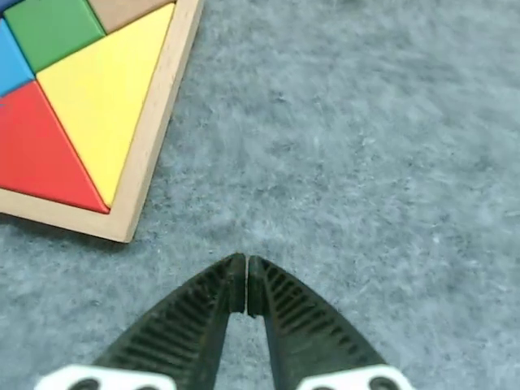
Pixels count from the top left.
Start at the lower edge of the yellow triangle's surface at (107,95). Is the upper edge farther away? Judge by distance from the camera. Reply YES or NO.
YES
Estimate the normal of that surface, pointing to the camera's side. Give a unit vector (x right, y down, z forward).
[-0.02, -0.14, -0.99]
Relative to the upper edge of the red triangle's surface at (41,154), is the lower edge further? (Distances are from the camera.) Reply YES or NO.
NO
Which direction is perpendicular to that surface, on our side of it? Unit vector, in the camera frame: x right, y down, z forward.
[-0.05, -0.13, -0.99]
